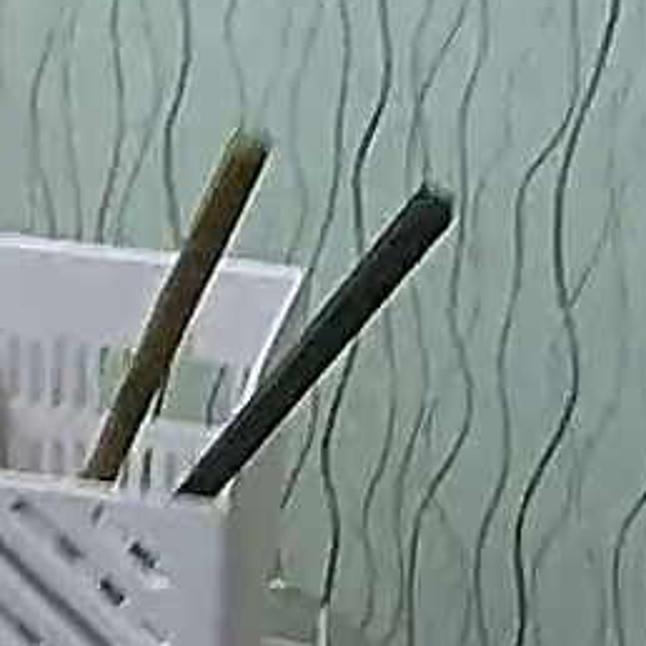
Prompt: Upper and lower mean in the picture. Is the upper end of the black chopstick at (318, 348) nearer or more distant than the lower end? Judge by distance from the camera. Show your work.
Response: Ends: upper (446, 194); lower (189, 501)
Axis, lower to upper (right, down, forward): [0.48, -0.58, -0.66]
Result: nearer

